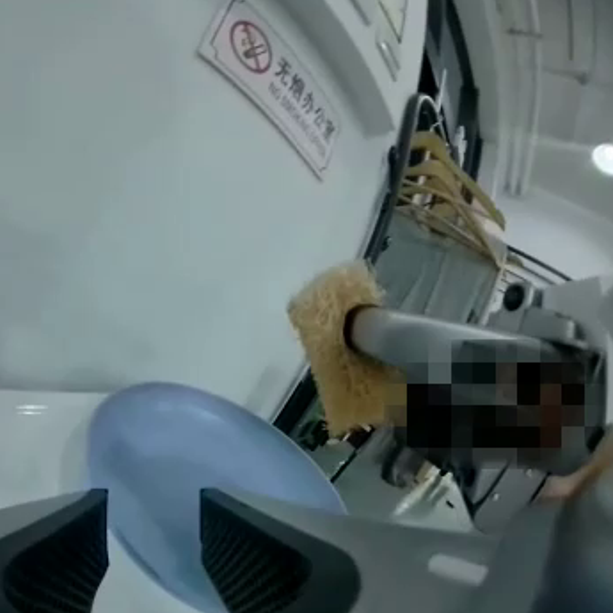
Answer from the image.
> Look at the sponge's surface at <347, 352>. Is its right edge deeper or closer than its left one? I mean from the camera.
deeper
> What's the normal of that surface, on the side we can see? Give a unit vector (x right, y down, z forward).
[0.13, -0.11, -0.99]
